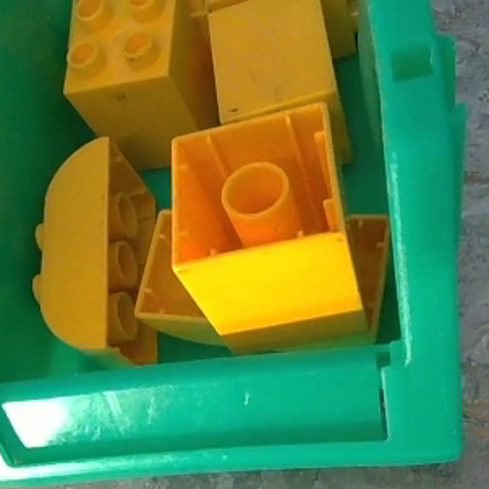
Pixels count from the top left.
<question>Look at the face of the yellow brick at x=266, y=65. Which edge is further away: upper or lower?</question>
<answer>the upper edge</answer>
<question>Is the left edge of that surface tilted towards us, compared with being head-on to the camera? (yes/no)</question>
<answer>no</answer>
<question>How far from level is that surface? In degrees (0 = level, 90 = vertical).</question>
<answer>0°</answer>
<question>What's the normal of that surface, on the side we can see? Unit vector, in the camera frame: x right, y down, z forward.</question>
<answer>x=-0.31, y=-0.46, z=-0.83</answer>
